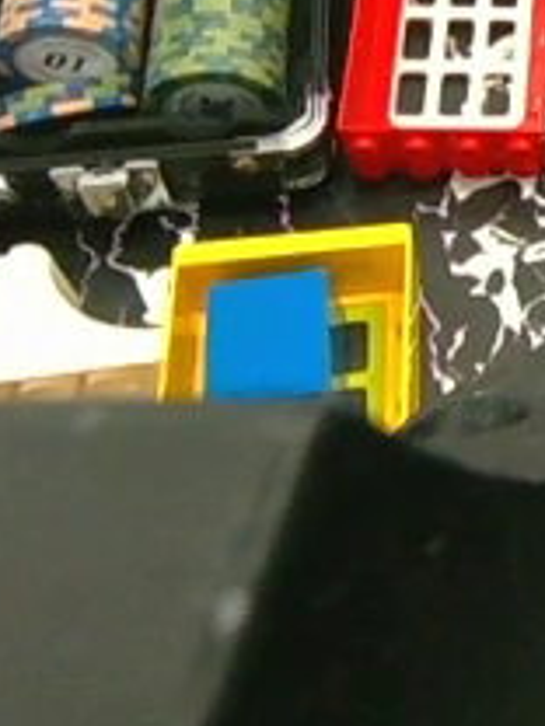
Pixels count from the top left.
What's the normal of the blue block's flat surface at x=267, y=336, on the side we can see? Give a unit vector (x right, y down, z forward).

[-0.19, -0.38, -0.90]

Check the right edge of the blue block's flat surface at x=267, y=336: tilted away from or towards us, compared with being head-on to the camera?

towards

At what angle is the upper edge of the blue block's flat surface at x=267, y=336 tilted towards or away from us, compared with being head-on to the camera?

24° away

